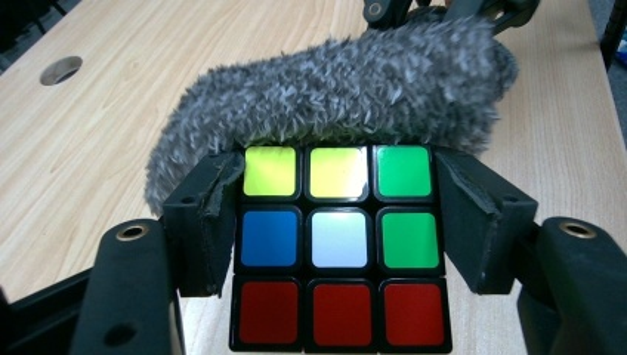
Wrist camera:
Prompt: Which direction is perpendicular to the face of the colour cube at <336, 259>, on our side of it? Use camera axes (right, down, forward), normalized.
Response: [-0.03, -0.27, -0.96]

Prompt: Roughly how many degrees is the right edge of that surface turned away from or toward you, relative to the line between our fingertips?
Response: 2 deg toward me

